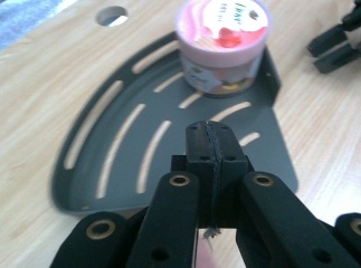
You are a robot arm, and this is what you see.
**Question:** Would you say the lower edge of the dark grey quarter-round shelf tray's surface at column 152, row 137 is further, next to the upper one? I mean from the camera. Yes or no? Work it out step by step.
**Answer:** Normal (right, down, forward): (-0.09, -0.47, -0.88)
Result: no

